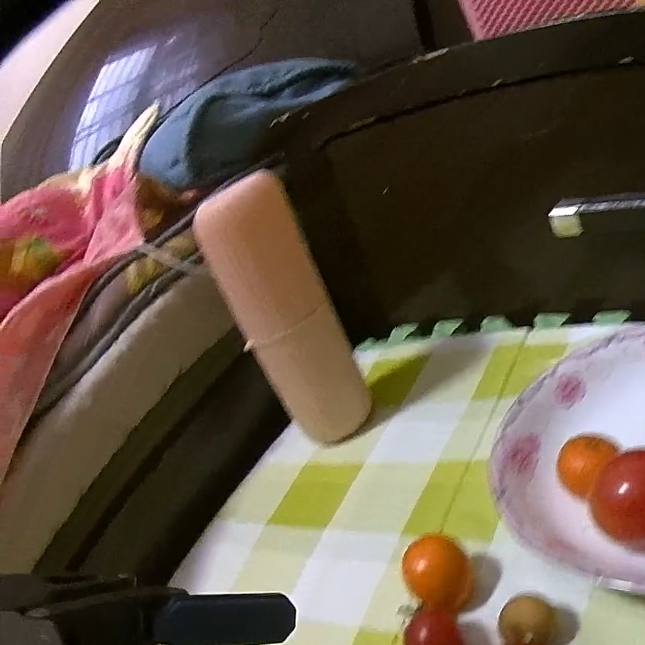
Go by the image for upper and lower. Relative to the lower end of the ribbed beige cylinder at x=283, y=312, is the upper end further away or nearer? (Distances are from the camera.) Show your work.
Ends: upper x=228, y=186; lower x=347, y=437
Axis, lower to upper (right, down, forward): [-0.42, -0.84, -0.33]
Result: Nearer
